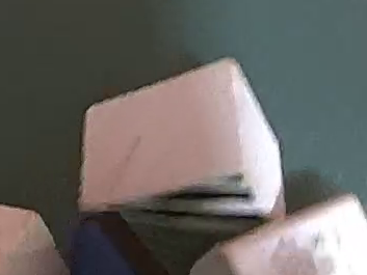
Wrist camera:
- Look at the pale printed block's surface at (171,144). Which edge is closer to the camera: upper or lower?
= The lower edge.
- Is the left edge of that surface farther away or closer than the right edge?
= Farther away.
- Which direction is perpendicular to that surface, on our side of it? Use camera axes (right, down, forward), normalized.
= x=-0.33, y=-0.45, z=-0.83
